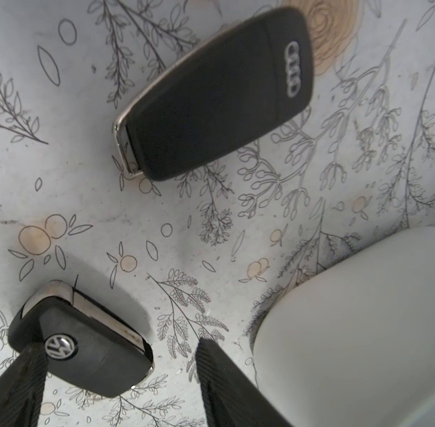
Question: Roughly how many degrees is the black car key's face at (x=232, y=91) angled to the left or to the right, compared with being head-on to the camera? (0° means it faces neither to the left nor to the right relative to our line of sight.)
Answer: to the right by 36 degrees

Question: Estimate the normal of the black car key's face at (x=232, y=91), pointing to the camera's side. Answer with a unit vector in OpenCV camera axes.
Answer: x=0.54, y=0.41, z=-0.74

